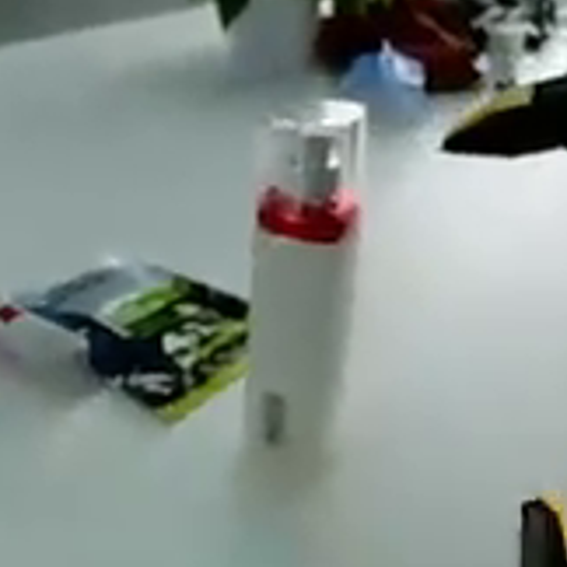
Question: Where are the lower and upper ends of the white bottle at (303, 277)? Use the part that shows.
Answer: (287, 453) and (310, 101)

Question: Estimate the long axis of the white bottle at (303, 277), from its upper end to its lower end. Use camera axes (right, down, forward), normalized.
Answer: x=-0.05, y=0.92, z=0.39

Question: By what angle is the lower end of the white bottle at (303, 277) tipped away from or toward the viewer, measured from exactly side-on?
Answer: Away by 24 deg.

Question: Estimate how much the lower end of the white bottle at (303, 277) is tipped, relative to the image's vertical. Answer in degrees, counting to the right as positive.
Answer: -4

